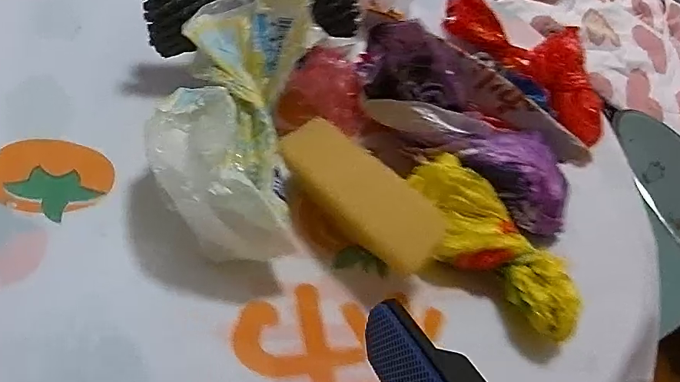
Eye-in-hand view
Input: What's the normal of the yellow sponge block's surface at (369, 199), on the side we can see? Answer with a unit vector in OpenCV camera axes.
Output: (-0.04, -0.62, -0.79)
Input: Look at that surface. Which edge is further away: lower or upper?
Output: The upper edge
